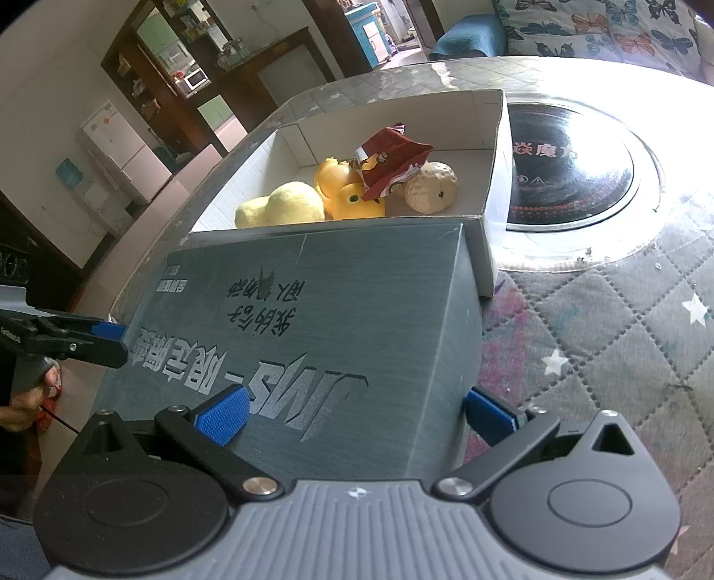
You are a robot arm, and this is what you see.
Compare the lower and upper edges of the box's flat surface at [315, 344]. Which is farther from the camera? Upper
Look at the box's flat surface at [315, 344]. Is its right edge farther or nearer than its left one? Nearer
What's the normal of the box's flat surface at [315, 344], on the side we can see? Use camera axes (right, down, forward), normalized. x=-0.41, y=-0.53, z=-0.74
